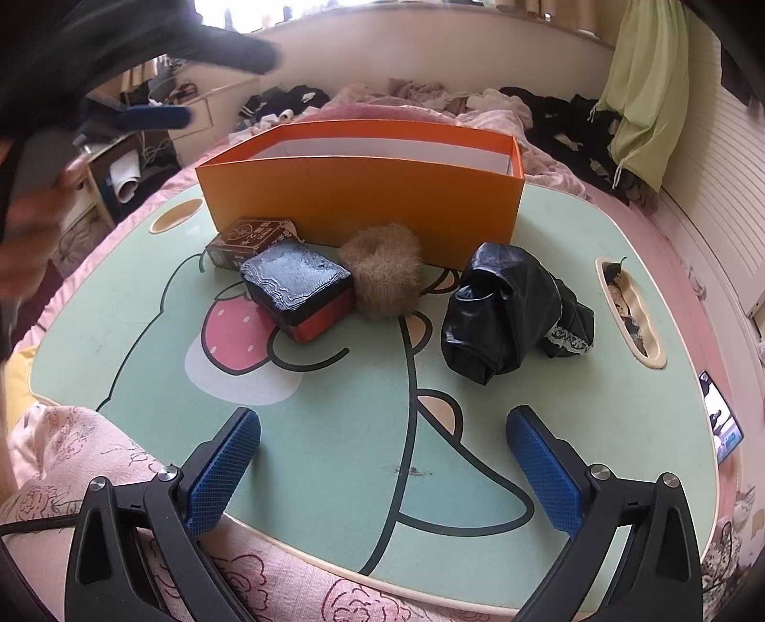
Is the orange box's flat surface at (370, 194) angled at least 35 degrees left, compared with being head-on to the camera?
No
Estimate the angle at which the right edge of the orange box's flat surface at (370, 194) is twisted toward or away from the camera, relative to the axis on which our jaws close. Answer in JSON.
{"direction": "toward", "degrees": 19}
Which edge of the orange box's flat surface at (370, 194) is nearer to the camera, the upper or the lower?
Upper
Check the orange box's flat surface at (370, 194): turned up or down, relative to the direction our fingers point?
Down
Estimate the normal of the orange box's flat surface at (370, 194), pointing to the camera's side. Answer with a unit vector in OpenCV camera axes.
(-0.32, 0.68, -0.66)
